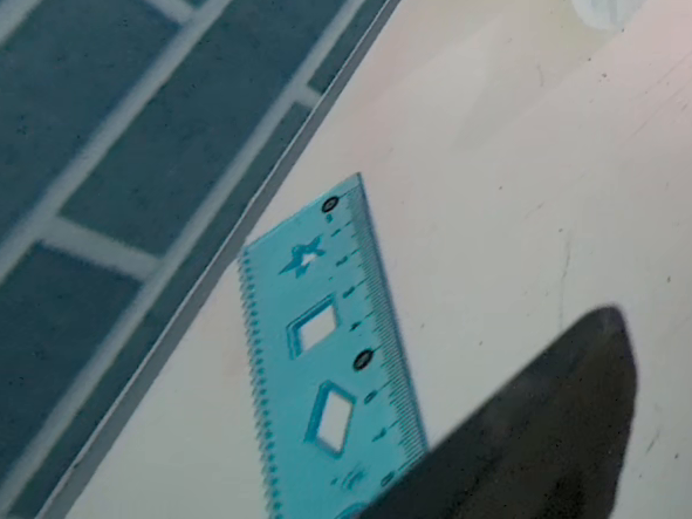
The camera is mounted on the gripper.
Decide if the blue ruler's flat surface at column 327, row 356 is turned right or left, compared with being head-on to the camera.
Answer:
left
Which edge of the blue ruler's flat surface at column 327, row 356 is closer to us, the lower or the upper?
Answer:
the lower edge
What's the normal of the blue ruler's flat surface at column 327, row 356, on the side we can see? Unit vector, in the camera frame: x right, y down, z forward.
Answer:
(-0.63, -0.44, -0.64)
